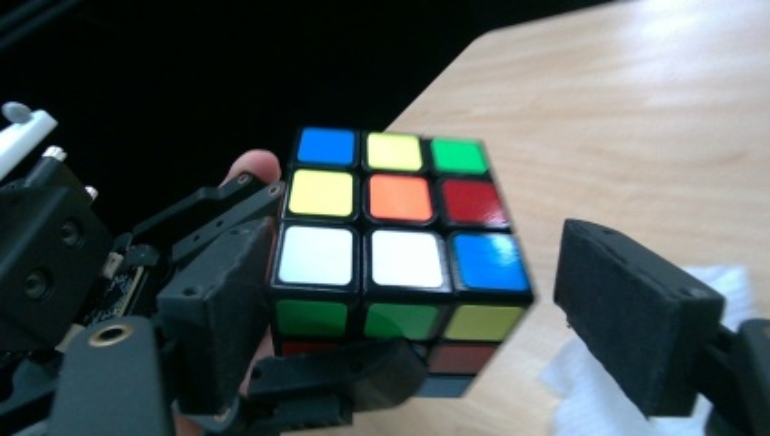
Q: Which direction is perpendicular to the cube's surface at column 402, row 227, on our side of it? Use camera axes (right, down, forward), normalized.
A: [0.06, -0.66, -0.75]
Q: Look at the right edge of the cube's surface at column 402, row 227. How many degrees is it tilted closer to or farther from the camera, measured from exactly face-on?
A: Farther from the camera by 7°
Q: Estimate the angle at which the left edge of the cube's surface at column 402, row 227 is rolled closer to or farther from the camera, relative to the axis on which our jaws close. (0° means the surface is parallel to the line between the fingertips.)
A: Closer to the camera by 3°
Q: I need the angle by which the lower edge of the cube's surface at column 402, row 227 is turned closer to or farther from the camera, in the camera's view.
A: Closer to the camera by 40°
